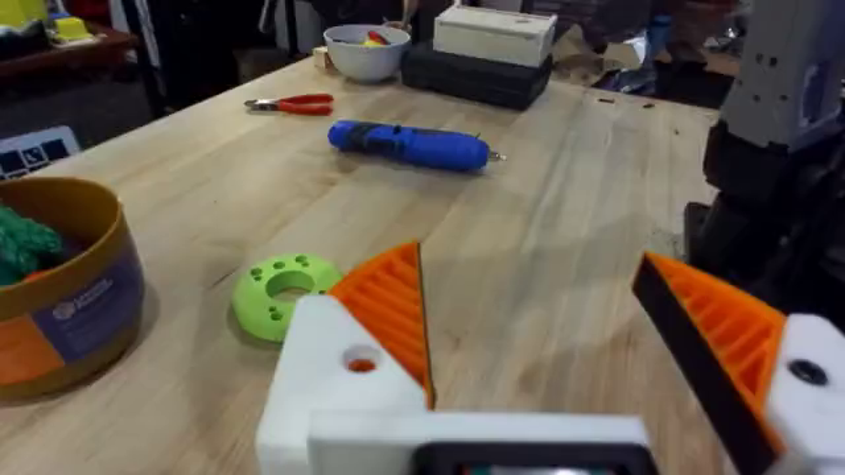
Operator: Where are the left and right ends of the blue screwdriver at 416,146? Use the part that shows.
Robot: 329,131 and 503,160
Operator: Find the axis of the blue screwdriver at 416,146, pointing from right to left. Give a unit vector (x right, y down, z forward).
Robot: x=-0.95, y=-0.20, z=0.22
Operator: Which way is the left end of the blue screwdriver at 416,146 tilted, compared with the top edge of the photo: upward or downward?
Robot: Up.
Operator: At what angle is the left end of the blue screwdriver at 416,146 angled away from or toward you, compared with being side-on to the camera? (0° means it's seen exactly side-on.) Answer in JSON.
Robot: {"direction": "away", "degrees": 16}
